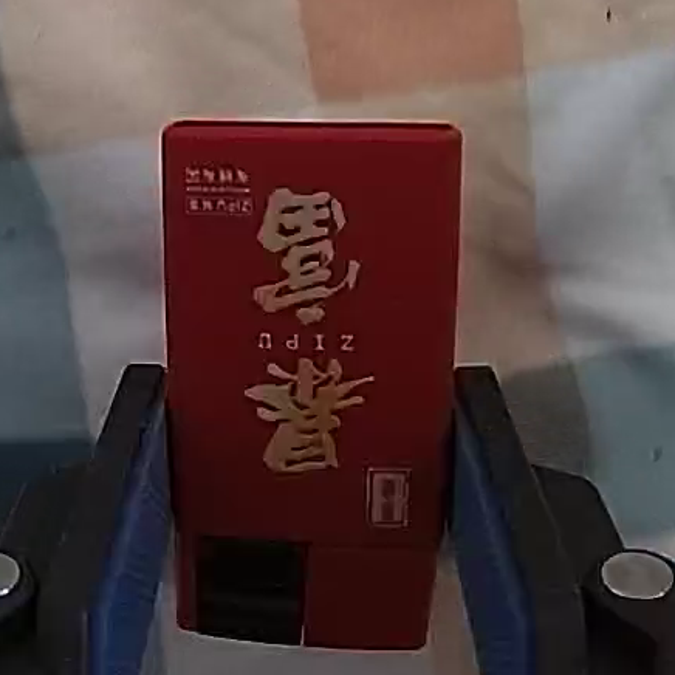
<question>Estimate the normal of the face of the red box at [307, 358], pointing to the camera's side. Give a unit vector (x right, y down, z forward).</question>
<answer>x=-0.18, y=0.33, z=-0.93</answer>
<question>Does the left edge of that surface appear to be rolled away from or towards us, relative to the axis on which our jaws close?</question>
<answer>away</answer>
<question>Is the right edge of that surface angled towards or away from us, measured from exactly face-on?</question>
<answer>towards</answer>
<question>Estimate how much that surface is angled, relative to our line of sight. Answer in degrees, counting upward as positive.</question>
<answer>-21</answer>
